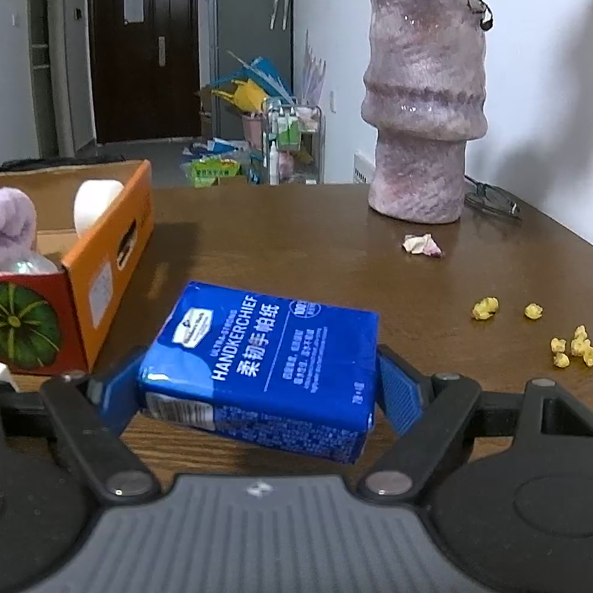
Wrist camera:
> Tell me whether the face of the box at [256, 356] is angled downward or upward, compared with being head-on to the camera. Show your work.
Normal (right, down, forward): x=0.07, y=-0.78, z=-0.63
Result: upward
